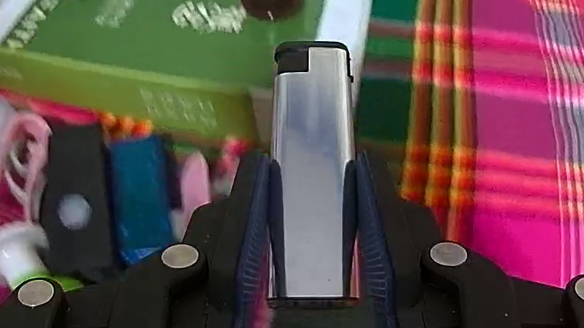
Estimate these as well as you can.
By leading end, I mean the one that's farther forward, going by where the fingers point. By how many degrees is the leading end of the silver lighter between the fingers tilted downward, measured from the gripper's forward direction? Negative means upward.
-43
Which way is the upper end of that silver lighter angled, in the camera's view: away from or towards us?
Away from us.
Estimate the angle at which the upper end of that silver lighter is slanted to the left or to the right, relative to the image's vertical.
To the right by 1 deg.
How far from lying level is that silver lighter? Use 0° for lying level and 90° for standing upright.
13 deg.
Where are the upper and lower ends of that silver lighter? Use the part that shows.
column 316, row 42 and column 310, row 304
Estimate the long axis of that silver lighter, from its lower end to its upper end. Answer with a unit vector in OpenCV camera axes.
[0.04, -0.95, 0.30]
